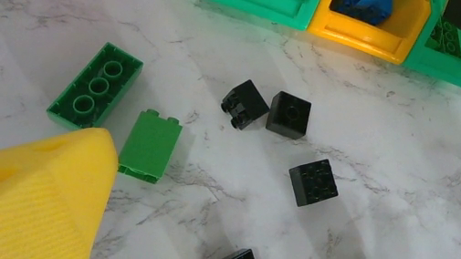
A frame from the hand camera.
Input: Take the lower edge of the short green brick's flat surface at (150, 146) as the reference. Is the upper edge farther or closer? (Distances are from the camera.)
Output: farther
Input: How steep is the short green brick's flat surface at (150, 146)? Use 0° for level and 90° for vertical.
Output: 1 degree
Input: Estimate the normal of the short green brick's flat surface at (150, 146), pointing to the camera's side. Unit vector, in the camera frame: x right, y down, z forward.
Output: (0.31, -0.23, -0.92)
